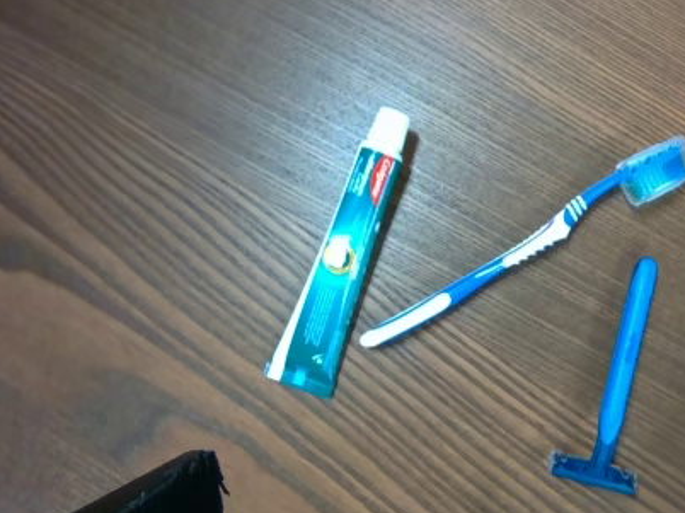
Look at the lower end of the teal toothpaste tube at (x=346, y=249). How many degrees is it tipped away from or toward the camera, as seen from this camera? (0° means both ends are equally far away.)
Away by 5°.
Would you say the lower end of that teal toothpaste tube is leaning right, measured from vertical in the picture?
No.
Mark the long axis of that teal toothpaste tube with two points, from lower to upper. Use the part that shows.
(x=298, y=389) and (x=394, y=110)
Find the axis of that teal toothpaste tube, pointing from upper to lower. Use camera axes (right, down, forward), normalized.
[-0.32, 0.94, 0.10]
